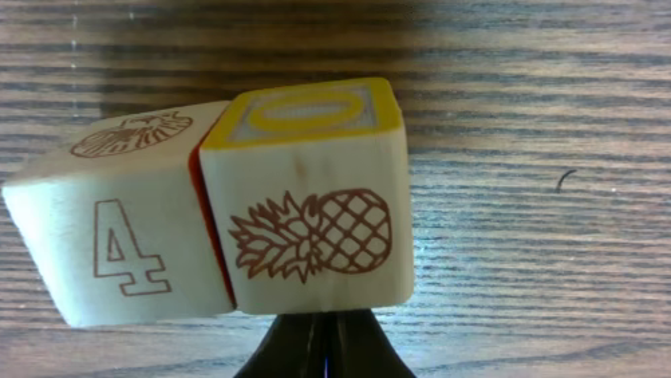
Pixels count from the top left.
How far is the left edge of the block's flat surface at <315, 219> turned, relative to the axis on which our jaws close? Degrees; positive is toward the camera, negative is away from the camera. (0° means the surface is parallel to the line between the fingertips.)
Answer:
-1
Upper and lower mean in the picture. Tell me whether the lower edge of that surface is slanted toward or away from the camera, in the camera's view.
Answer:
away from the camera
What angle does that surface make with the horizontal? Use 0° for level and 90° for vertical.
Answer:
1 degree
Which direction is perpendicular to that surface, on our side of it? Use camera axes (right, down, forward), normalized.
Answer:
(0.00, 0.45, -0.89)
